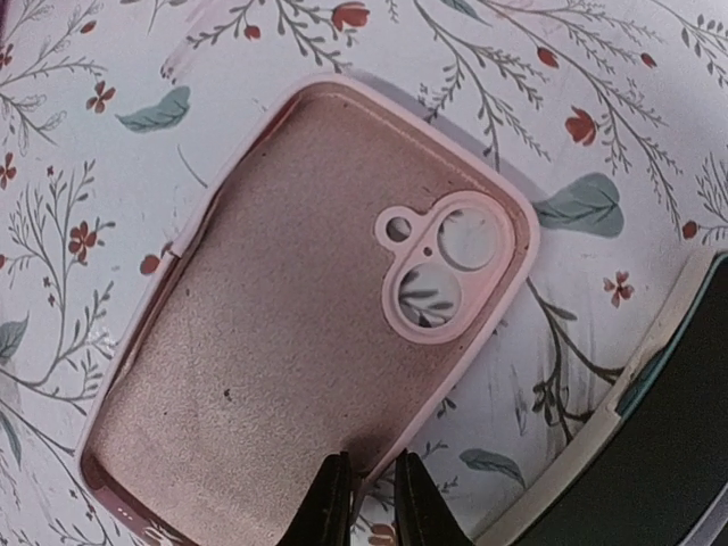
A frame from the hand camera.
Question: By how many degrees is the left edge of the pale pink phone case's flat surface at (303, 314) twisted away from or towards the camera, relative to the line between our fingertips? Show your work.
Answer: Normal (right, down, forward): x=-0.02, y=-0.01, z=-1.00
Line between the fingertips: x=1.00, y=-0.02, z=-0.01
Result: 1 degree away

